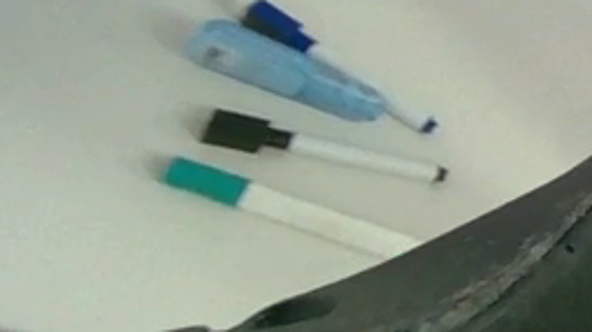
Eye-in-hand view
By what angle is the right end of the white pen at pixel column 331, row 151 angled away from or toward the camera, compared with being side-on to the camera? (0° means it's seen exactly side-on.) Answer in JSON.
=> {"direction": "away", "degrees": 11}
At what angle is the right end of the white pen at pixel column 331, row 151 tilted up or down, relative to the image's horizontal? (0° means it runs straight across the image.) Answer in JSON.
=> {"direction": "down", "degrees": 12}
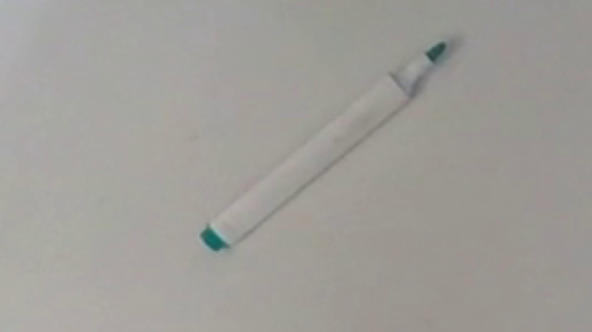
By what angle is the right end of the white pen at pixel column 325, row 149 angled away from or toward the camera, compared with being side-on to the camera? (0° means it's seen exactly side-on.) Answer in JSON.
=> {"direction": "toward", "degrees": 11}
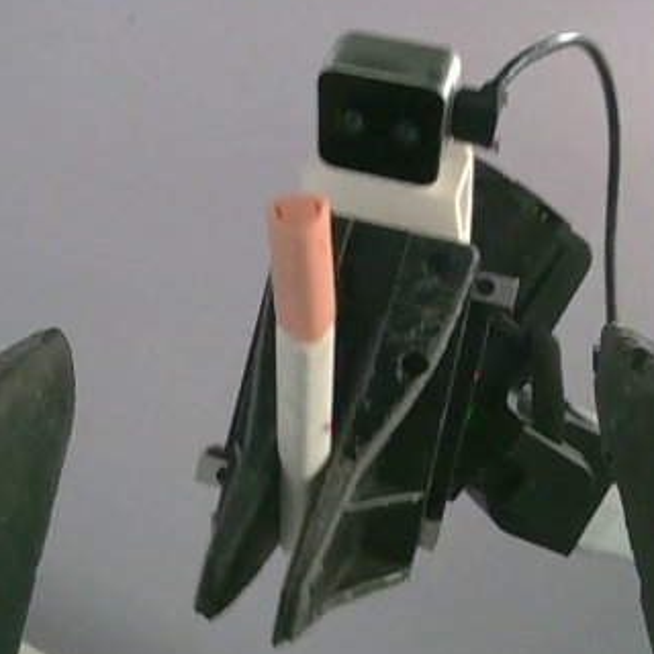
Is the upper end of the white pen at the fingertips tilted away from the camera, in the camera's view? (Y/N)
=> N
